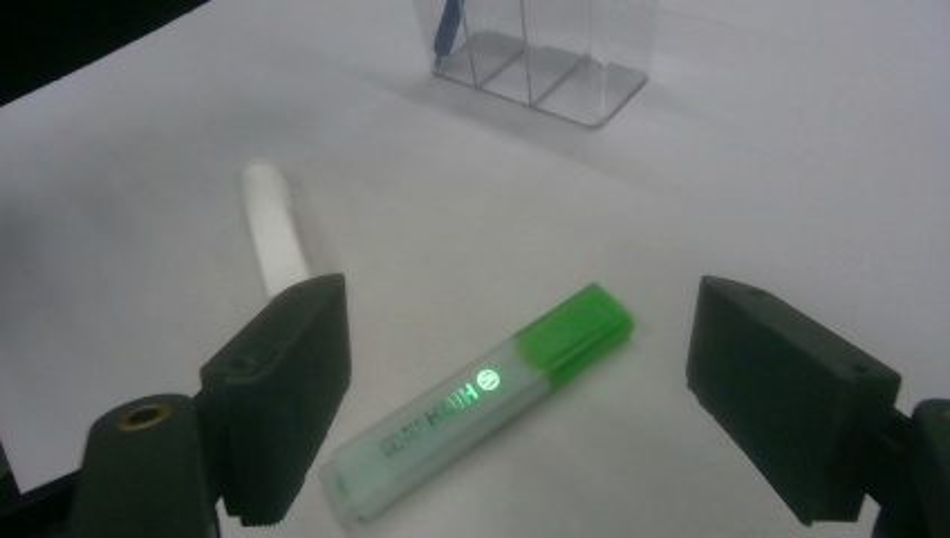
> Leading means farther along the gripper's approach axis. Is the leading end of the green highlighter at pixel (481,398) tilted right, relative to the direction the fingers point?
Yes
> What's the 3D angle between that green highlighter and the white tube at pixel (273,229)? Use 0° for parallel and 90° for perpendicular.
80 deg
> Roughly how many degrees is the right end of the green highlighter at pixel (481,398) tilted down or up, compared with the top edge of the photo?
34 deg up
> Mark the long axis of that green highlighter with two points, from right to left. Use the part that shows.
(621,302) and (328,501)
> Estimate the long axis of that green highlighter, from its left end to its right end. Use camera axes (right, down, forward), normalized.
(0.83, -0.50, 0.23)
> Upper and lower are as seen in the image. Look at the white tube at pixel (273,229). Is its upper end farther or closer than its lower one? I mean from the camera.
Farther
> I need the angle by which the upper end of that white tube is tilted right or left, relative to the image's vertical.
12 deg left
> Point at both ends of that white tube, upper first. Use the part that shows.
(259,161) and (288,293)
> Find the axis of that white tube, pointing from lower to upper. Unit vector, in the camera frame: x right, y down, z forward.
(-0.39, -0.71, 0.59)
